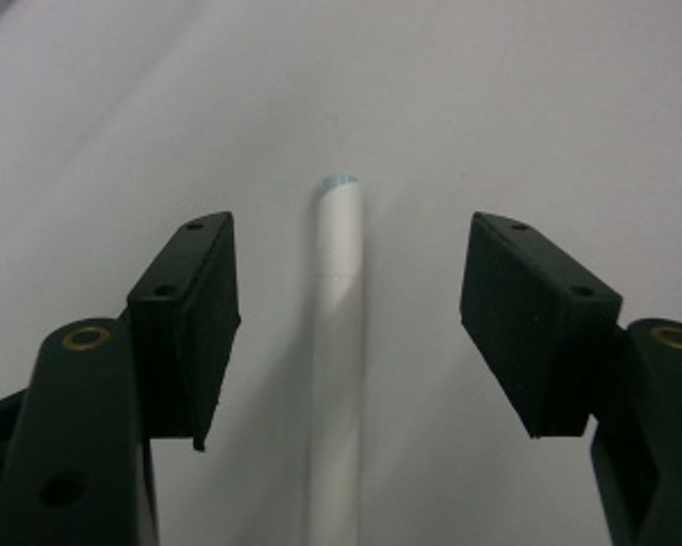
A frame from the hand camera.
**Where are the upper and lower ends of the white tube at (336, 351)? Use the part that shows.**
(339, 176) and (332, 545)

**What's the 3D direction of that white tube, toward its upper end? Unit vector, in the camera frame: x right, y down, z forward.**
(0.02, -0.99, 0.13)

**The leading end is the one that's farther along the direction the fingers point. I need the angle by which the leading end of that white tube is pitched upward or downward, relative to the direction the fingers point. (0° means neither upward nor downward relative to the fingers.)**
65 deg upward

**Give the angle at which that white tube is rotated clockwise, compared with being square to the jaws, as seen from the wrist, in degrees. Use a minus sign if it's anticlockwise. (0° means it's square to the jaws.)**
1

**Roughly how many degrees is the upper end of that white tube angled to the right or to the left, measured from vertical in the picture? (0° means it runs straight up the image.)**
1 deg to the right

